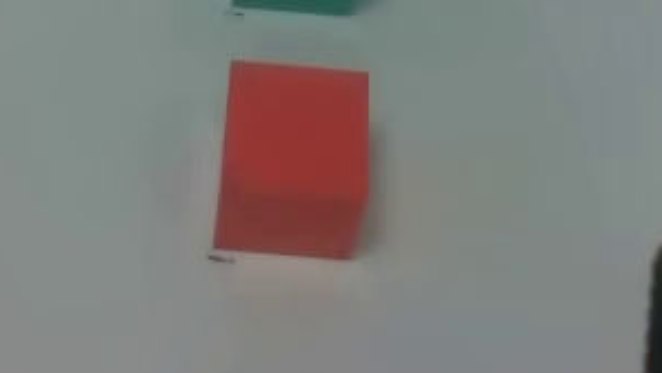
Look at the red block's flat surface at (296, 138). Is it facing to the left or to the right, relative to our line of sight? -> to the right
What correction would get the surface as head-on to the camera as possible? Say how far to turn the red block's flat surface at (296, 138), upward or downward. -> turn it 30 deg downward
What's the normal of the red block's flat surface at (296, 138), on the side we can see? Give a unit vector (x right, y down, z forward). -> [0.17, -0.47, -0.87]
